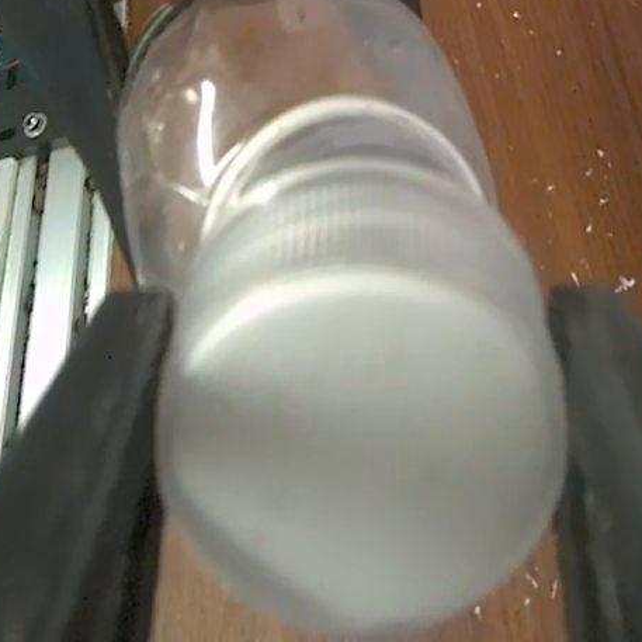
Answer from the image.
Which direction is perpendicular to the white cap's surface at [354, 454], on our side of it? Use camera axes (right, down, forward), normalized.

(0.01, 0.57, -0.82)

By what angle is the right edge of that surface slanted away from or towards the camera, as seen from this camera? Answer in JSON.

{"direction": "away", "degrees": 3}

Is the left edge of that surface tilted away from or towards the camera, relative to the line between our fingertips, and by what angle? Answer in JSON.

{"direction": "towards", "degrees": 1}

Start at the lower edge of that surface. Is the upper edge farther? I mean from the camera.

No.

